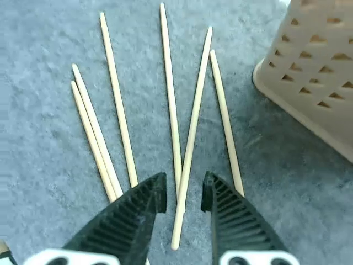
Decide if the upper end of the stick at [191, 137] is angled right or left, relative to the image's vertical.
Right
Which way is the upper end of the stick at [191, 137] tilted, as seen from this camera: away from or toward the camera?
Away
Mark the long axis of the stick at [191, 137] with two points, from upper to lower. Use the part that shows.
[209, 26] and [173, 249]
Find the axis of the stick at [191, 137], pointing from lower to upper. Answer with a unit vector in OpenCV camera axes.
[0.17, -0.95, 0.27]
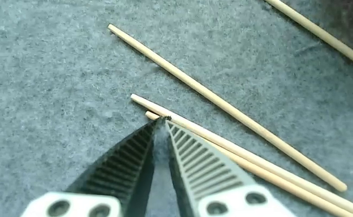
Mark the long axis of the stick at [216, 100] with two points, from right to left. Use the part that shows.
[345, 190] and [108, 25]
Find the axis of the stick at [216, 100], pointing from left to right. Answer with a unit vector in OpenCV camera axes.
[0.79, 0.58, -0.19]
